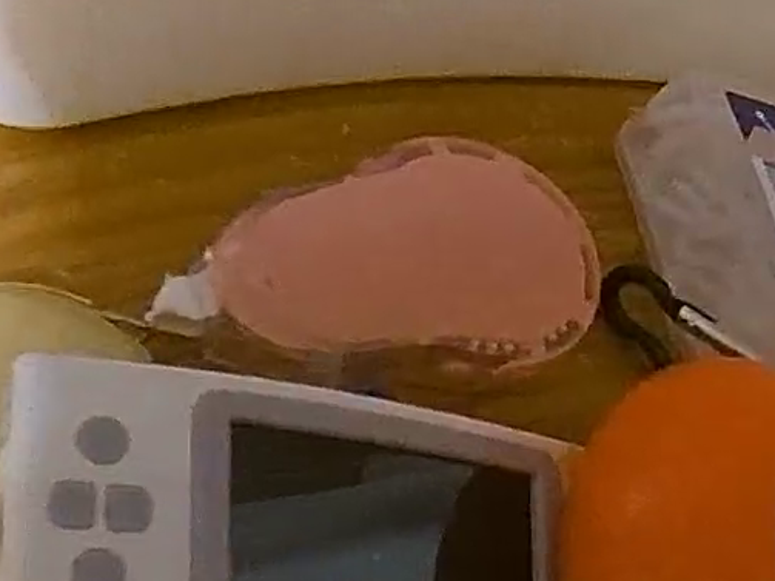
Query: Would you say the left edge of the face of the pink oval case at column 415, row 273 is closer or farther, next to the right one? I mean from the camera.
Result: closer
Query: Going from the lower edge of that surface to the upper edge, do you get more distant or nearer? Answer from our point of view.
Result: more distant
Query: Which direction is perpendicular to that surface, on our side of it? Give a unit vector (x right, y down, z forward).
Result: x=0.29, y=-0.43, z=-0.85
